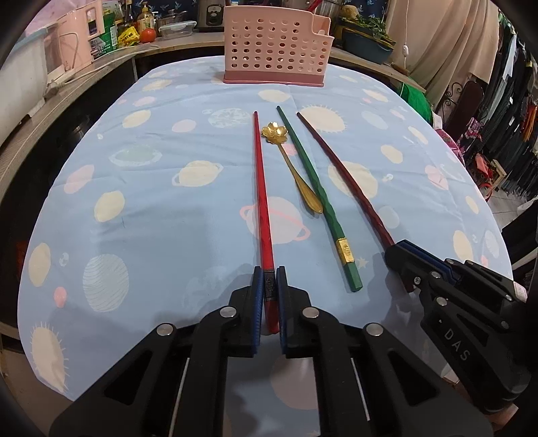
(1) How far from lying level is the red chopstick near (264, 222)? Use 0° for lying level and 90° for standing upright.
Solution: 2°
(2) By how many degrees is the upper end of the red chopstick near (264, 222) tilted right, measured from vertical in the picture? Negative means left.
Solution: -5
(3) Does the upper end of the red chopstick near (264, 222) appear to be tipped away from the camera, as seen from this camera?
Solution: yes
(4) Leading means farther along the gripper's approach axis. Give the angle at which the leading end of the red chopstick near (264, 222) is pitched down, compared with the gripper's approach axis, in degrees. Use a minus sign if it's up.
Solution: -41
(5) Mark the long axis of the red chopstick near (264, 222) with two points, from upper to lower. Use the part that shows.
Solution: (255, 111) and (274, 333)
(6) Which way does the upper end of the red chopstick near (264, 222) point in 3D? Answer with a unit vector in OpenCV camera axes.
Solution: [-0.09, -0.83, 0.55]
